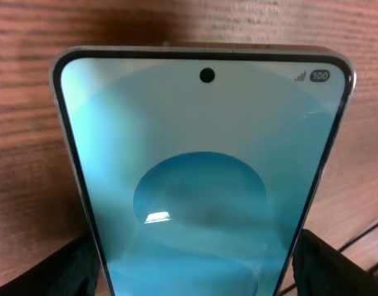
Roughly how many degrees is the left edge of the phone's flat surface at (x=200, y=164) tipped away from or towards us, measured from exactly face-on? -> 7° towards.
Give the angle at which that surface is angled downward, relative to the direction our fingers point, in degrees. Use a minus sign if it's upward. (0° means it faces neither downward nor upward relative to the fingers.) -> 6
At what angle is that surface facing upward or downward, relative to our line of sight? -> 35° down.
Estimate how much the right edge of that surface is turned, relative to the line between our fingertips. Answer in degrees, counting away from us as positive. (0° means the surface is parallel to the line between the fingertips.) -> 6
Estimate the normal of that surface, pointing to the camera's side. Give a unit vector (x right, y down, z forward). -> [0.06, 0.52, -0.85]
